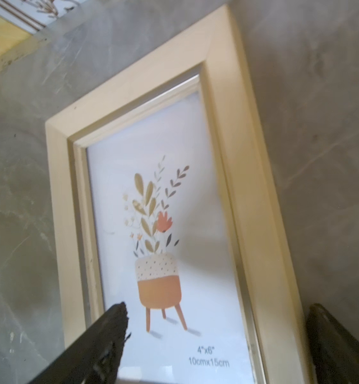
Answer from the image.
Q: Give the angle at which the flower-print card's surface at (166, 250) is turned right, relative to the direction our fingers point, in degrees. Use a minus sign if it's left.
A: -27
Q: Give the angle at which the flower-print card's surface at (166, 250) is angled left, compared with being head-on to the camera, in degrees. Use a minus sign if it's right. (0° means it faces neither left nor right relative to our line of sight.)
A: 35
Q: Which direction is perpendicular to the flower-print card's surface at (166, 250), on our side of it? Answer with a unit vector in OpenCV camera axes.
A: [-0.52, -0.04, -0.86]
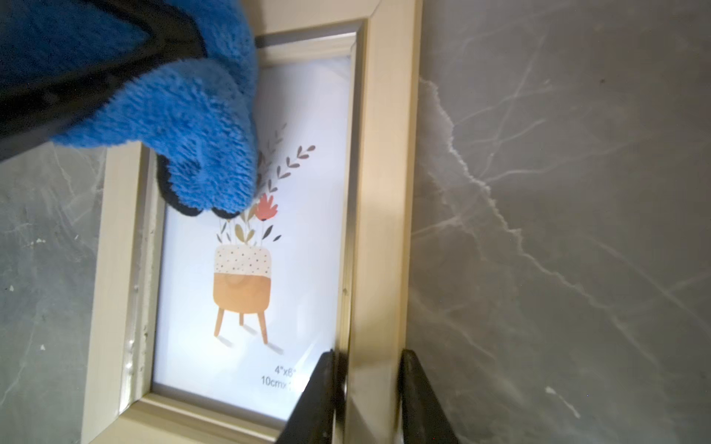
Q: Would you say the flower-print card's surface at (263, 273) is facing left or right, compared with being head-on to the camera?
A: left
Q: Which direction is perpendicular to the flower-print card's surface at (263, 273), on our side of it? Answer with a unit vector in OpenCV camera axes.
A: [-0.26, -0.03, -0.96]
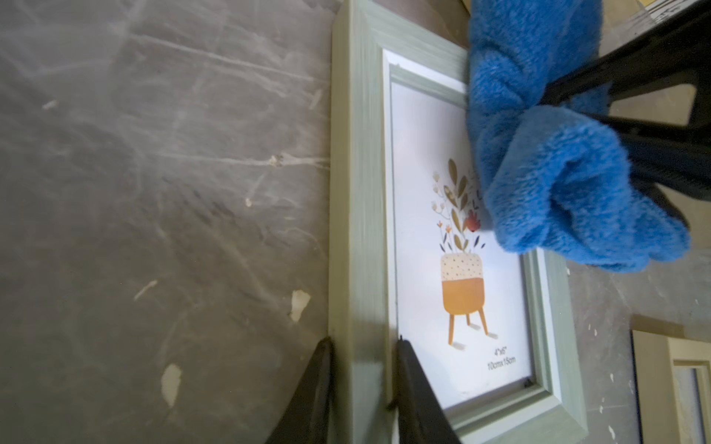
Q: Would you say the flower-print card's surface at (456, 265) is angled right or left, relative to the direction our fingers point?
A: right
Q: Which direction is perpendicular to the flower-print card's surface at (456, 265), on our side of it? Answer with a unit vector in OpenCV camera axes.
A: [0.43, -0.11, -0.90]
